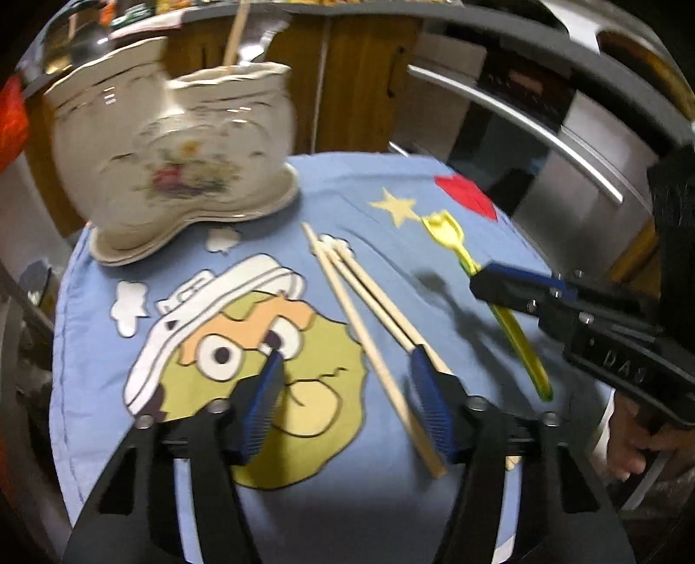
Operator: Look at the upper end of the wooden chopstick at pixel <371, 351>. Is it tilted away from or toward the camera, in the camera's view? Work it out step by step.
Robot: Ends: upper <304, 222>; lower <439, 477>
Axis, lower to upper (right, down, forward): (-0.41, -0.75, 0.52)
Result: Away from the camera
